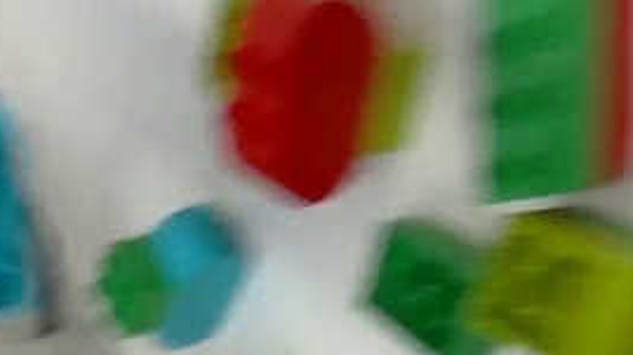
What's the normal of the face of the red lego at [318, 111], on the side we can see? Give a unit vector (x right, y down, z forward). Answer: (0.56, 0.31, -0.77)
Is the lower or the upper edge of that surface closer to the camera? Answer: upper
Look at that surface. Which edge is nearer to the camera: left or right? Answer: left
